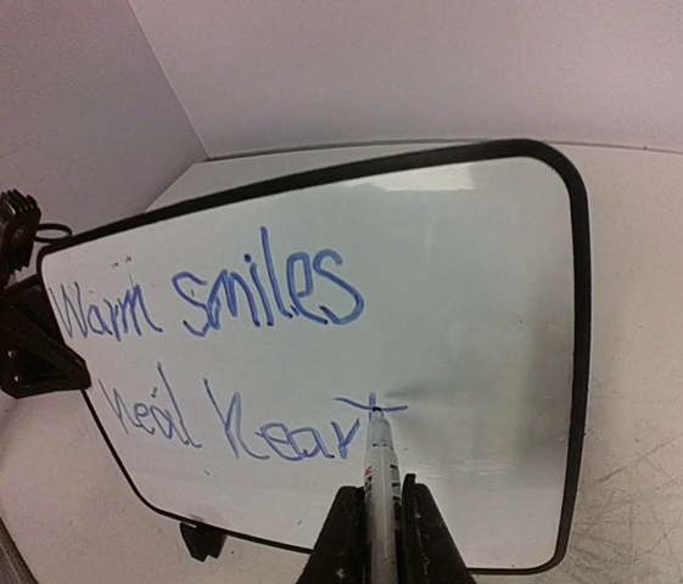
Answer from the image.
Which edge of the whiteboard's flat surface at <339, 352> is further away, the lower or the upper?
Lower
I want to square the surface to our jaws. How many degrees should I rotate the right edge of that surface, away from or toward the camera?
Turn it 16° away from the camera
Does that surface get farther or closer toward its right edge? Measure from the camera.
Closer
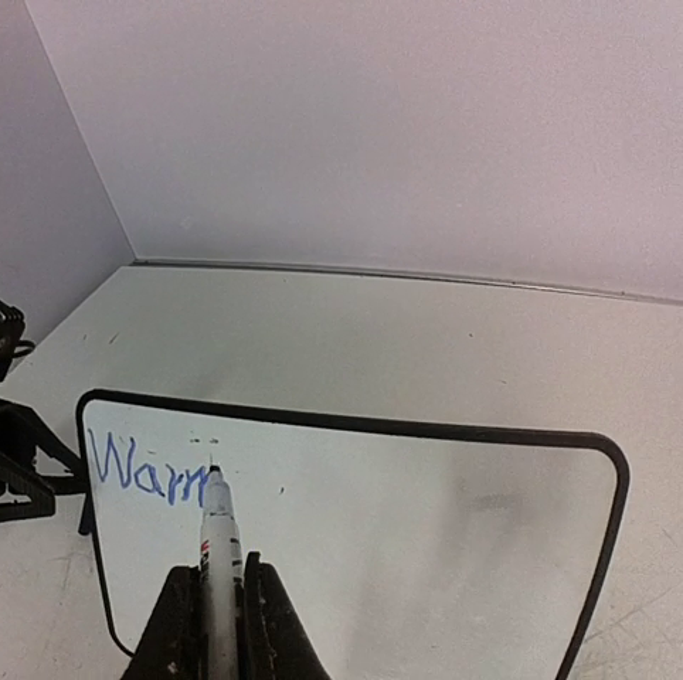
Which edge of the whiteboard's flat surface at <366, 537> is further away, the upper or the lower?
Lower
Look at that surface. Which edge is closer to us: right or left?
Right
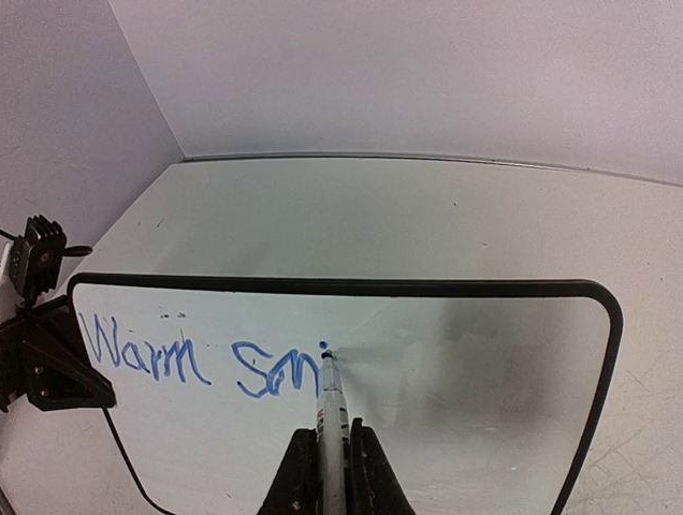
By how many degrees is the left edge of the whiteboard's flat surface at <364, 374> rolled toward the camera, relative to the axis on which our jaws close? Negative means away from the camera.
-16
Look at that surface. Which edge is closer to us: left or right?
Right
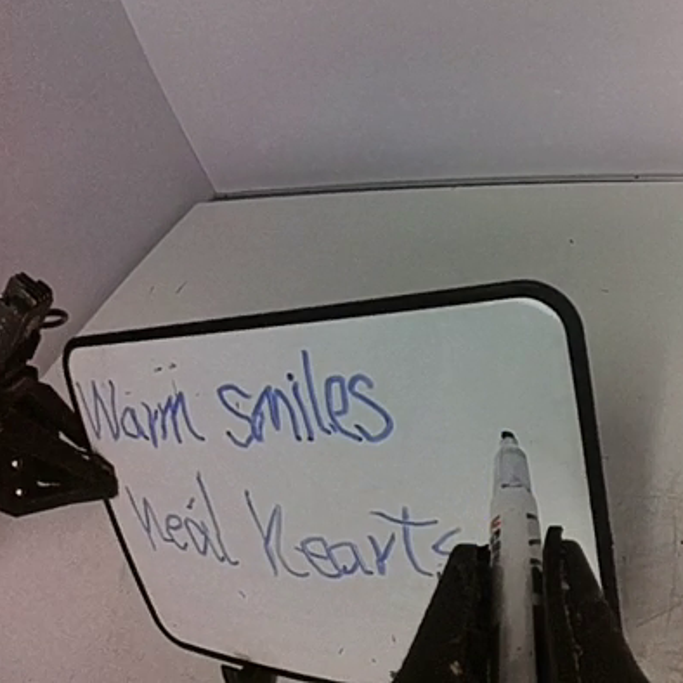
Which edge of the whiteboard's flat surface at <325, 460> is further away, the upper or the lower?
Lower
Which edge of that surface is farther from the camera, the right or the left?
Left
